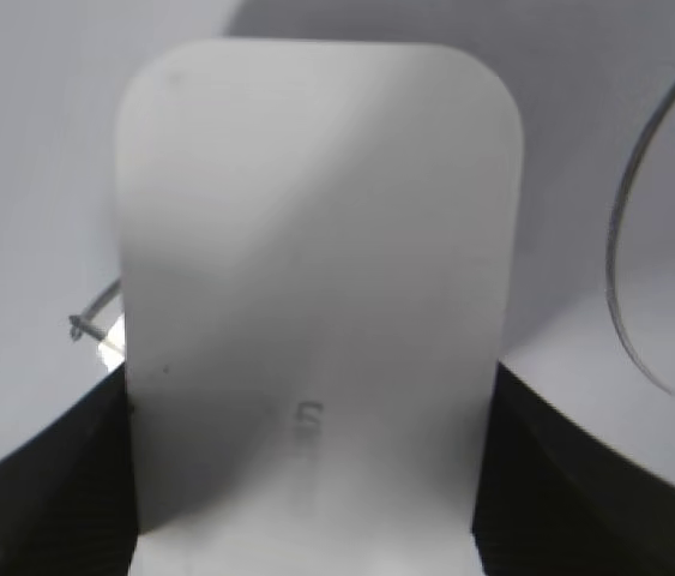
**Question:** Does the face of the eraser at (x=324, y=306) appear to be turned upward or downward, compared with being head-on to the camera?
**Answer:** Down

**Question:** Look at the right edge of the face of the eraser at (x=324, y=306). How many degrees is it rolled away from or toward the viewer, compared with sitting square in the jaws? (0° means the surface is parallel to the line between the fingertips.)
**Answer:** 2 degrees toward

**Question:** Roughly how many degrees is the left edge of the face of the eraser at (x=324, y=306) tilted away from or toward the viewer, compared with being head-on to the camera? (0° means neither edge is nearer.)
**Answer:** 1 degree toward

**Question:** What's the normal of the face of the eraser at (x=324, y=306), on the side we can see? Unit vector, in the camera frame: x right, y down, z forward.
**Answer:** [0.03, 0.25, -0.97]

